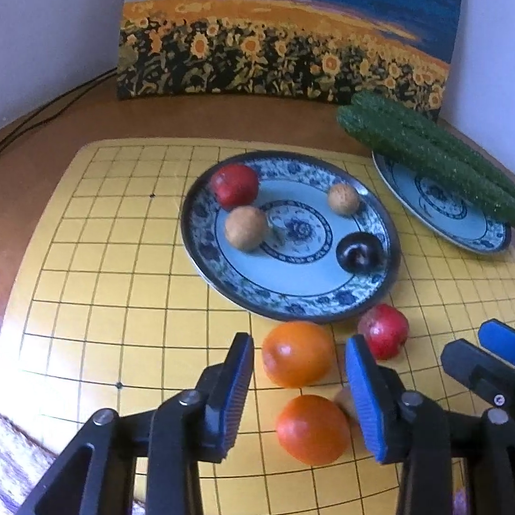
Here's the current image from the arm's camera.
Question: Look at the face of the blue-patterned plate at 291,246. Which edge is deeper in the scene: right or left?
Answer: Right

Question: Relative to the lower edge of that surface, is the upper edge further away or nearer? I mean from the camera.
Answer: Further away

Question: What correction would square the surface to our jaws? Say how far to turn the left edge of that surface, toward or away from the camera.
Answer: Turn it 14° away from the camera

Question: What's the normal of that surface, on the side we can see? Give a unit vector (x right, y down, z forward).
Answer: x=0.14, y=-0.58, z=-0.80

